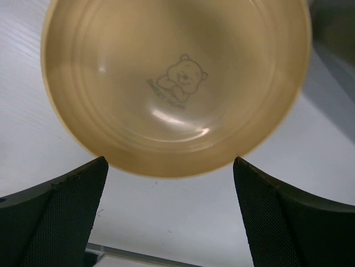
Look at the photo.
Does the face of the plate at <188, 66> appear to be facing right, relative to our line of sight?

Yes.

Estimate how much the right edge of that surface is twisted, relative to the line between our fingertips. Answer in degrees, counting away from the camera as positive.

6

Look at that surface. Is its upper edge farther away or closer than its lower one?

Closer.

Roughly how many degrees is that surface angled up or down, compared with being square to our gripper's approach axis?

12° up.

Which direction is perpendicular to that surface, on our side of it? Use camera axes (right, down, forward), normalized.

[0.10, 0.61, -0.78]

